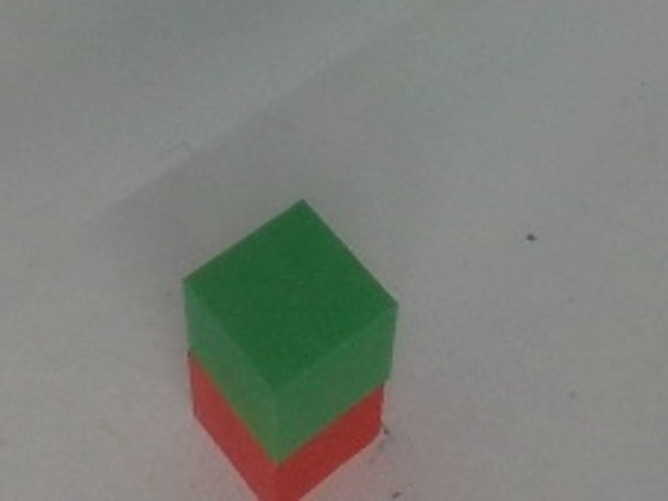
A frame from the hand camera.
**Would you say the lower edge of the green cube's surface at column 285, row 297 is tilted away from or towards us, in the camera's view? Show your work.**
Normal (right, down, forward): x=0.04, y=-0.47, z=-0.88
Result: towards us

